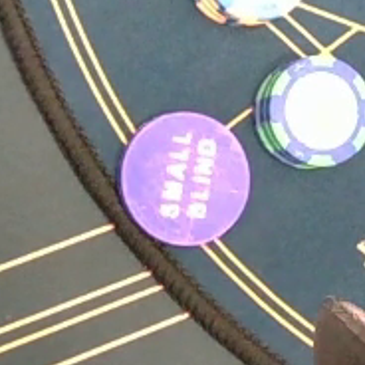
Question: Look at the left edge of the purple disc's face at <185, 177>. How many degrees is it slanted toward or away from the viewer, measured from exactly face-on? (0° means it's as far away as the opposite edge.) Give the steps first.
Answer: Normal (right, down, forward): x=0.27, y=-0.04, z=-0.96
Result: 16° toward

